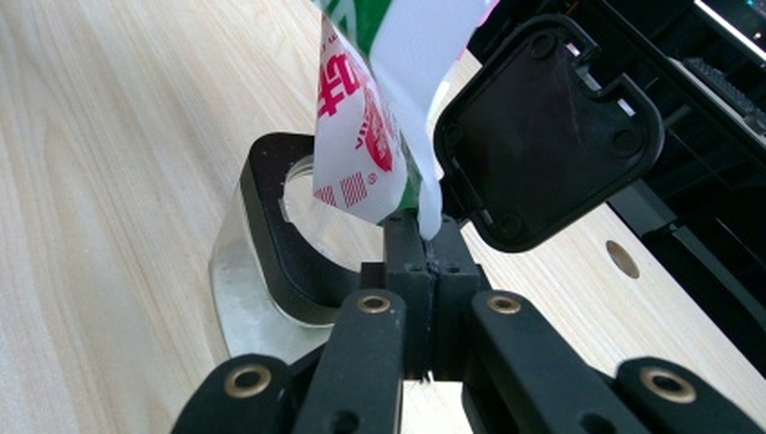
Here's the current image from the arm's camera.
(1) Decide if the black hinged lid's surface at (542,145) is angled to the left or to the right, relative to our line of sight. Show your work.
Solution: Normal (right, down, forward): x=-0.76, y=-0.05, z=-0.65
Result: Left.
